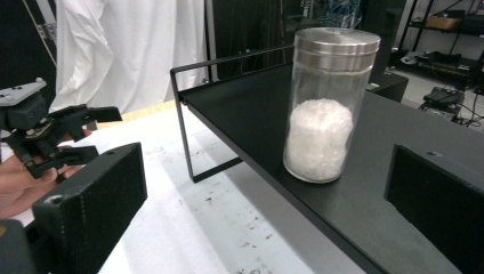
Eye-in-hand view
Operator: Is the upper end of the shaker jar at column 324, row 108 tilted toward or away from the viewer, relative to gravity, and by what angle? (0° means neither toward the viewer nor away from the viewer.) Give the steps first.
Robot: Ends: upper column 338, row 28; lower column 311, row 182
Axis, lower to upper (right, down, forward): [-0.02, -0.84, -0.54]
Up: [-0.02, -0.83, -0.56]
Result: 1 deg away
